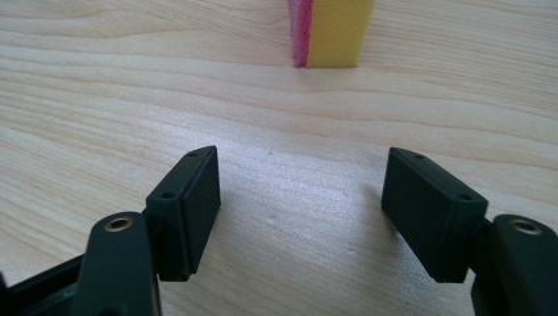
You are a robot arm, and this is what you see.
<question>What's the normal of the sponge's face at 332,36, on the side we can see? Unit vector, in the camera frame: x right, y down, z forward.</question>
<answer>[0.01, 0.87, -0.49]</answer>
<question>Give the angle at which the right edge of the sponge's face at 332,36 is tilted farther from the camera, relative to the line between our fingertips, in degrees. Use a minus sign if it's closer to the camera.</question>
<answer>0</answer>
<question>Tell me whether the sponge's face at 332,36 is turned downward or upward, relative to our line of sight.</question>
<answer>Down</answer>
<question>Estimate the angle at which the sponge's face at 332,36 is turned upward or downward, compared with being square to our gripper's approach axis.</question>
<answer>Down by 43 degrees</answer>
